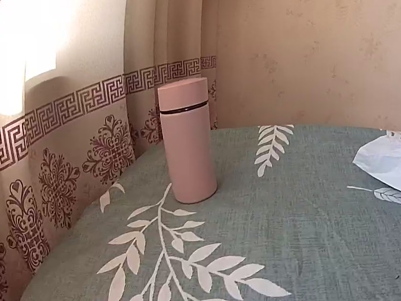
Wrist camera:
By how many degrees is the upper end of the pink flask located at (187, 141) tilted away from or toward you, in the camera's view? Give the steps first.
Ends: upper (181, 79); lower (199, 202)
Axis, lower to upper (right, down, forward): [-0.18, -0.92, -0.34]
Result: 18 degrees toward

